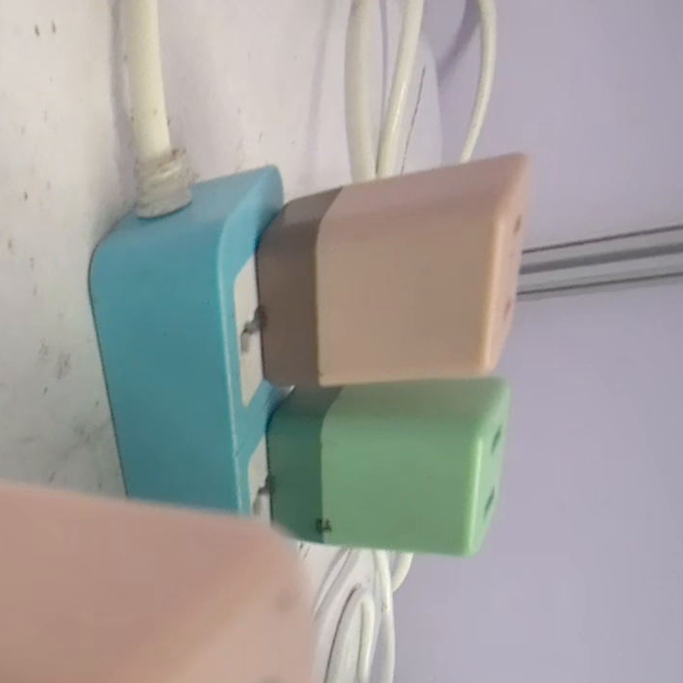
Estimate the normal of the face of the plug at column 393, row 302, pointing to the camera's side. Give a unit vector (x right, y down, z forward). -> [-0.19, 0.45, -0.87]
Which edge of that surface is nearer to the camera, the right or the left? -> The right edge.
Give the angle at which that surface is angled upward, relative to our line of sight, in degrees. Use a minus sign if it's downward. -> -25
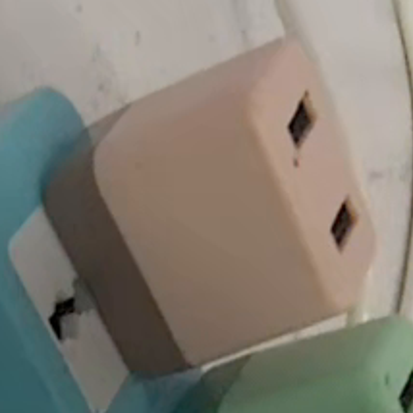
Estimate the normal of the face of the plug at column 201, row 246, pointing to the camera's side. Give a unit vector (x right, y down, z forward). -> [-0.33, 0.44, -0.83]
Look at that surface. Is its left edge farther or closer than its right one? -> Farther.
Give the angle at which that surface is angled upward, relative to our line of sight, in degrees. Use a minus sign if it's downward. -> -29
